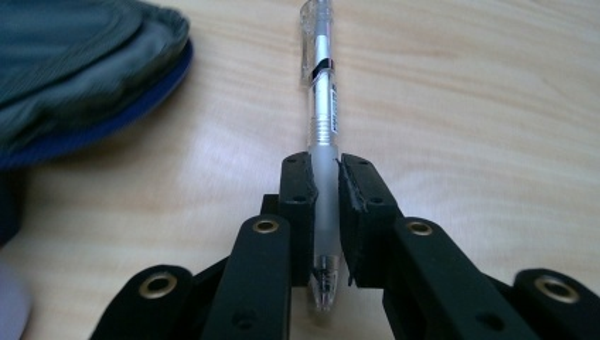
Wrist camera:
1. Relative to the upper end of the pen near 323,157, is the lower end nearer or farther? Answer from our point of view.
Nearer
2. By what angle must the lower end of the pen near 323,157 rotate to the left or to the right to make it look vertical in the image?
Turn it 3 deg to the left
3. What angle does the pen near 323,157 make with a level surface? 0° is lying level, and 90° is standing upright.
3 deg
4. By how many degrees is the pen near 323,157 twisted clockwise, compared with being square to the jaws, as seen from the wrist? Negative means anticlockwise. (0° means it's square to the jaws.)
-2
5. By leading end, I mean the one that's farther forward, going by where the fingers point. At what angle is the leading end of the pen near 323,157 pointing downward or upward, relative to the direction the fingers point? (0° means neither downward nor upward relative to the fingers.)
51 deg upward
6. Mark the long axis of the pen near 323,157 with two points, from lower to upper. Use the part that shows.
331,310 and 315,0
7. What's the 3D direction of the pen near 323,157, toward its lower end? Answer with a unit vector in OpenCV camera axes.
x=0.02, y=0.93, z=-0.36
